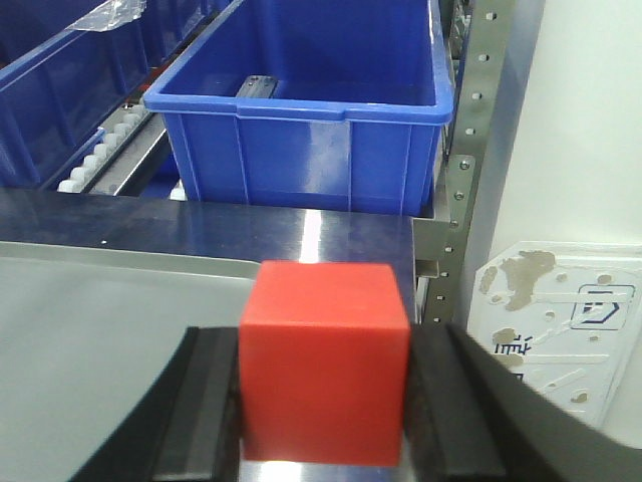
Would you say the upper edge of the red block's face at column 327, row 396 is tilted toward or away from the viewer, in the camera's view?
toward
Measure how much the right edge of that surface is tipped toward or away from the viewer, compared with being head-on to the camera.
4 deg away
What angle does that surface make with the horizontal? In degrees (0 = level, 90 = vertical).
78 deg
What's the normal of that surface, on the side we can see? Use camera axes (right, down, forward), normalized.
(0.05, 0.36, -0.93)
